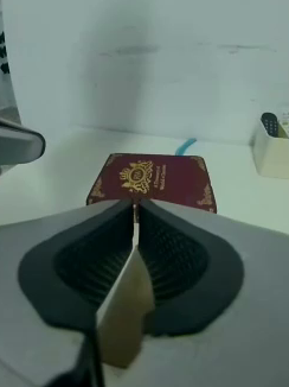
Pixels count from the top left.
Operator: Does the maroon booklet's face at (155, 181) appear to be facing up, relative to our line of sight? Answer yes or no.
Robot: yes
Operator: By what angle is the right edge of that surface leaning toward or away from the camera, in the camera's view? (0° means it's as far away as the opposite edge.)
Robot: 0°
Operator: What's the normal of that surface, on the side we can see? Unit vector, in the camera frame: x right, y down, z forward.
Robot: [-0.03, -0.70, -0.71]
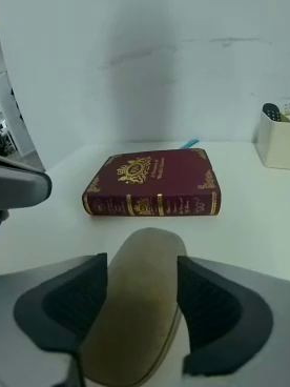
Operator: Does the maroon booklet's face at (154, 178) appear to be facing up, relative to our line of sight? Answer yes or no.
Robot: yes
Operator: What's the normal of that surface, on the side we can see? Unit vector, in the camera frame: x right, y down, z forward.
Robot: [-0.17, -0.76, -0.62]
